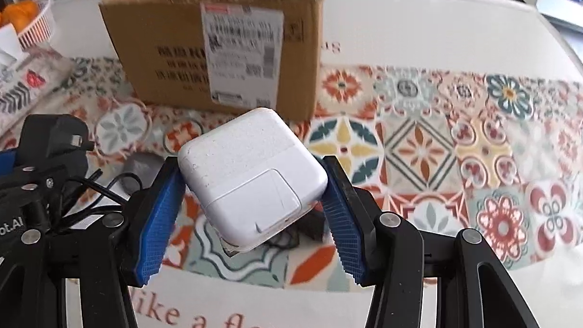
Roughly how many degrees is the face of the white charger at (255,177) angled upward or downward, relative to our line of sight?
21° up
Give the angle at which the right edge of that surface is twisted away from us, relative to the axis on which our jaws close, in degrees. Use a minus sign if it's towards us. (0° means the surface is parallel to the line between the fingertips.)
2
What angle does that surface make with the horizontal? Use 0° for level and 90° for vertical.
12°
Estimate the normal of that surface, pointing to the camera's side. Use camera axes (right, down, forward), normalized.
[0.16, -0.40, -0.91]
